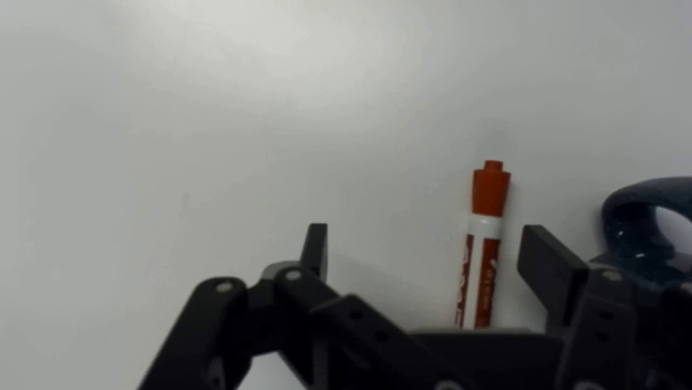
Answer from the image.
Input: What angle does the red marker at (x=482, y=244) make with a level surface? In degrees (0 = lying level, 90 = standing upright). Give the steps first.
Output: Ends: upper (x=493, y=160); lower (x=471, y=330)
Axis, lower to upper (right, down, forward): x=0.13, y=-0.99, z=0.00
Up: x=-0.06, y=0.02, z=-1.00
Result: 2 degrees
